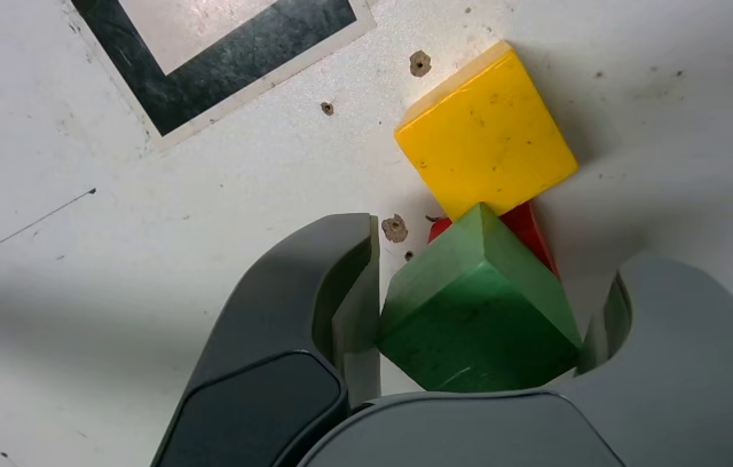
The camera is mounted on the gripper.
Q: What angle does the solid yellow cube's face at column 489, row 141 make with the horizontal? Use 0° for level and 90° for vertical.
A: 3°
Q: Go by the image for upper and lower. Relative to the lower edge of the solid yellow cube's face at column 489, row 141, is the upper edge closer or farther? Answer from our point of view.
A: closer
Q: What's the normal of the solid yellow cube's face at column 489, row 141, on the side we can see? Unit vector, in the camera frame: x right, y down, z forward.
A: [-0.17, 0.40, -0.90]
